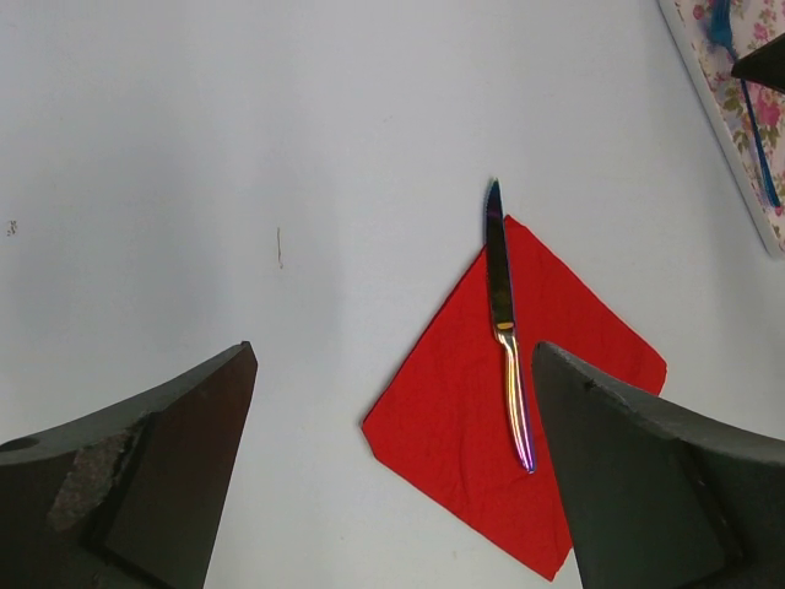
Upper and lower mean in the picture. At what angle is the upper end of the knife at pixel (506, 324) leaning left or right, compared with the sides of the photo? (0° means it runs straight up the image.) 7° left.
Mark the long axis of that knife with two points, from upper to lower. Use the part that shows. (487, 181) and (525, 473)
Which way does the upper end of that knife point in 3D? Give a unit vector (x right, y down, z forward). (-0.14, -0.99, -0.02)
